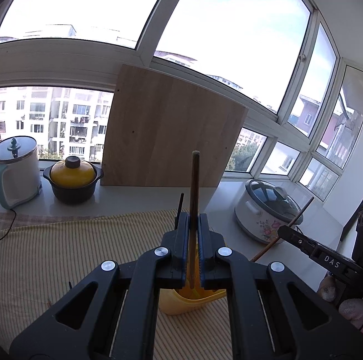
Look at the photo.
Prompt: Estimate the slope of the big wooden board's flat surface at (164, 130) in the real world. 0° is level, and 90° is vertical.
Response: 86 degrees

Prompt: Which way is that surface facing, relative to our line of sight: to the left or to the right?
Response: Right

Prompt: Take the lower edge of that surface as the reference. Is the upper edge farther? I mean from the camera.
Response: No

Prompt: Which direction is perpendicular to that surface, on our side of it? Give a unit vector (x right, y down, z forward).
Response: [0.43, 0.51, -0.74]

